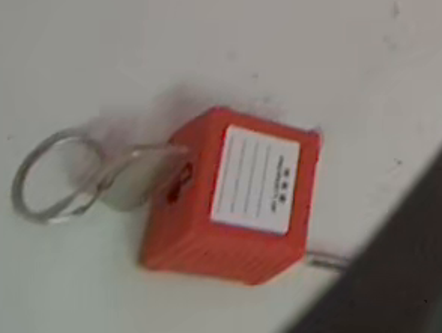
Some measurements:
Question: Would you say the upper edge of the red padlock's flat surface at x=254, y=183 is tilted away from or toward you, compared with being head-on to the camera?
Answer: Away from me

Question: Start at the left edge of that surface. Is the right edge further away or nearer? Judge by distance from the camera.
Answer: Further away

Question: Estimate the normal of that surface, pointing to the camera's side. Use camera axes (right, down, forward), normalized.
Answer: [0.62, -0.29, -0.73]

